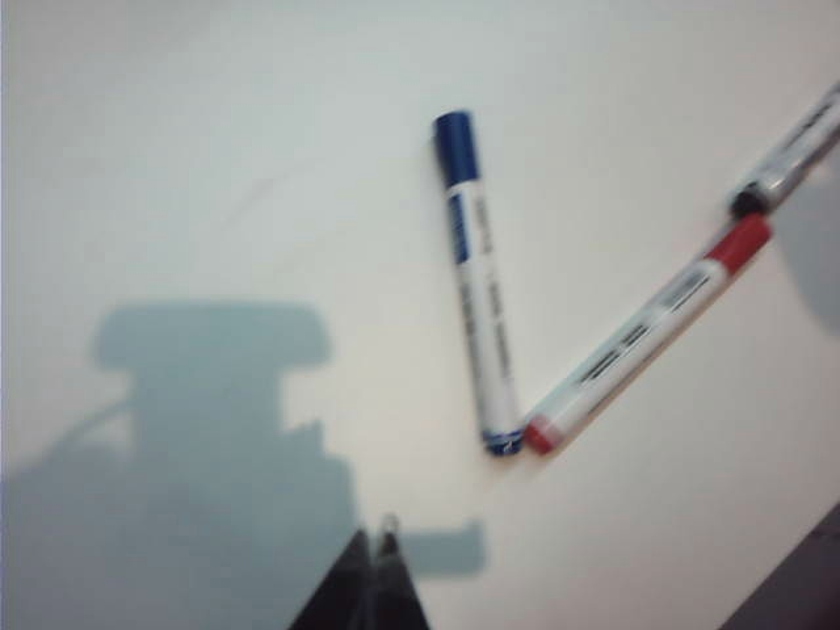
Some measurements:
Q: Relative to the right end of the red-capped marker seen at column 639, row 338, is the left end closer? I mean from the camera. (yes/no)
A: Yes.
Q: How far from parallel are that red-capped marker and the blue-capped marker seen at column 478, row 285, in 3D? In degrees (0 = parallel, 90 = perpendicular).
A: 58 degrees.
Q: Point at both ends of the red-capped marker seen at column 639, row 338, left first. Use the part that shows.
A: column 528, row 443 and column 765, row 220
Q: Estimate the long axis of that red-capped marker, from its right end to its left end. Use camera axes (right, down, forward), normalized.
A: x=-0.75, y=0.63, z=-0.19
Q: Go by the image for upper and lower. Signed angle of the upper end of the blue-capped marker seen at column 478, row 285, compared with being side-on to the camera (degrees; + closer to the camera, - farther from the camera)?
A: -6
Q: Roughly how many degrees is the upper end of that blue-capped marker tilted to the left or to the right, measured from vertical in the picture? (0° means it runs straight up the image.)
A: Left by 9 degrees.
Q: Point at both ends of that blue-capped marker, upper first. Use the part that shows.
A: column 451, row 112 and column 505, row 454
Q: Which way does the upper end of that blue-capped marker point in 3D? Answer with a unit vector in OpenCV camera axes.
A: x=-0.15, y=-0.99, z=0.06
